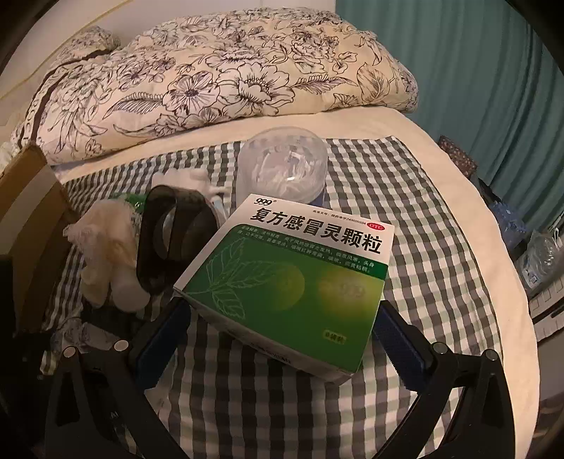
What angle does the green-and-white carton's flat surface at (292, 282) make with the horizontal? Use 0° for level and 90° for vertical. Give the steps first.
Normal (right, down, forward): x=-0.13, y=-0.69, z=-0.72
Up: x=-0.02, y=-0.62, z=-0.79
Result: 8°
